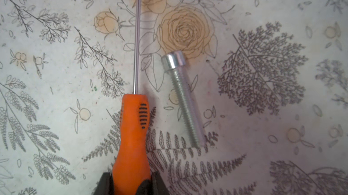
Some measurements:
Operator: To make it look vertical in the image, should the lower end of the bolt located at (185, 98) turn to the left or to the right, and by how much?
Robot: turn it left by 18°
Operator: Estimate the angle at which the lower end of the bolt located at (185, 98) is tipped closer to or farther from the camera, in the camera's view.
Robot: farther by 2°
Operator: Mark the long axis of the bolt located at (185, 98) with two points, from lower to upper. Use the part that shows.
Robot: (201, 146) and (171, 52)
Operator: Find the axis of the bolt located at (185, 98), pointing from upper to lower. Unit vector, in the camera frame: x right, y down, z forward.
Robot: (0.31, 0.95, 0.01)
